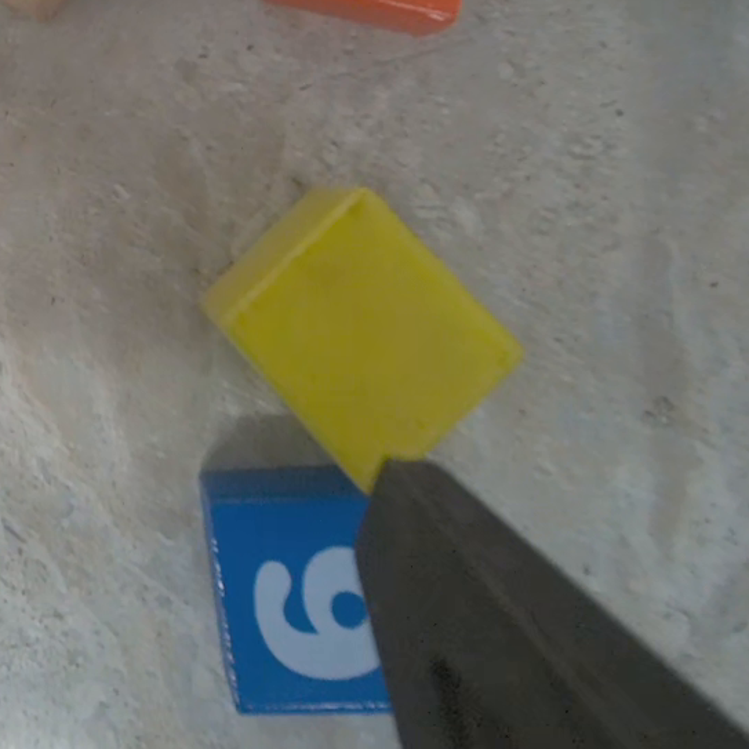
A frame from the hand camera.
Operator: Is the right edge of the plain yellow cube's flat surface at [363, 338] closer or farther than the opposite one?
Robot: farther
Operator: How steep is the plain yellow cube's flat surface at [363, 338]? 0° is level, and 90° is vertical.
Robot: 1°
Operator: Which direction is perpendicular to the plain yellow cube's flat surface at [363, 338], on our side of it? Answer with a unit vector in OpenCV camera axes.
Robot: [0.24, 0.16, -0.96]
